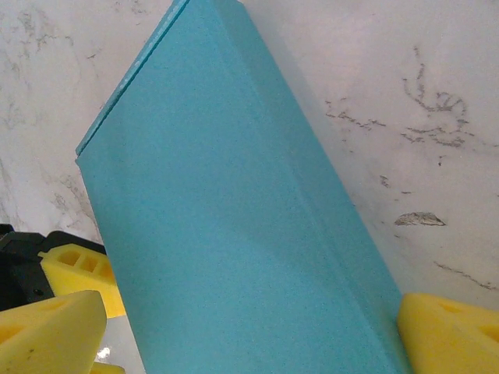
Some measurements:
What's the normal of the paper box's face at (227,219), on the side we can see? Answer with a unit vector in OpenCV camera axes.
[-0.61, 0.04, -0.79]
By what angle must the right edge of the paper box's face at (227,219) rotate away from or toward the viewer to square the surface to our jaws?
turn it away from the viewer by 37°
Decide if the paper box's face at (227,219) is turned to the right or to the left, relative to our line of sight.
left
